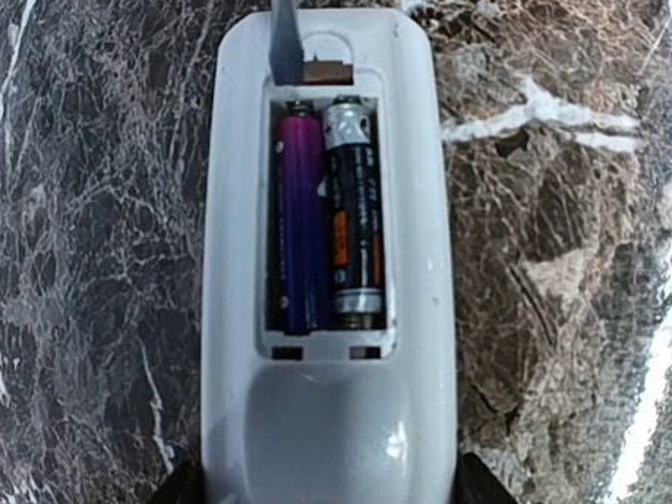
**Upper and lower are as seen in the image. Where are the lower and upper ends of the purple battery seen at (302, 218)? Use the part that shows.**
(305, 333) and (299, 103)

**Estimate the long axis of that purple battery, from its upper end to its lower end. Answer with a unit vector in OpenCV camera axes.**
(0.04, 0.98, -0.20)

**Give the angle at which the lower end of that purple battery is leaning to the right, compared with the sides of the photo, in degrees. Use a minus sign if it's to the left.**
1

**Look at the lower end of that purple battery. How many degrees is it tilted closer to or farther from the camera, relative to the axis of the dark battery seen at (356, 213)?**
0°

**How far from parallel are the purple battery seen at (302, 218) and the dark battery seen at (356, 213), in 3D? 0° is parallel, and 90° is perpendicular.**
0°

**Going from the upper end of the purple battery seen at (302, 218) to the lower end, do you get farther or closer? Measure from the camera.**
closer

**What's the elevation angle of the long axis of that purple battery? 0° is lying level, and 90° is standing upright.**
15°

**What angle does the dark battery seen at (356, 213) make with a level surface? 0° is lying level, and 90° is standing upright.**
15°

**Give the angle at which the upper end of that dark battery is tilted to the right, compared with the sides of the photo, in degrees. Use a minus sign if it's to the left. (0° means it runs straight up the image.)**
-3

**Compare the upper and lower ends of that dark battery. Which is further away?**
upper

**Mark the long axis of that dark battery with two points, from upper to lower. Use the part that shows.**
(348, 97) and (362, 329)

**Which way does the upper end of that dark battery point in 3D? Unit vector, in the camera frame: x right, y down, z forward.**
(-0.04, -0.98, 0.21)

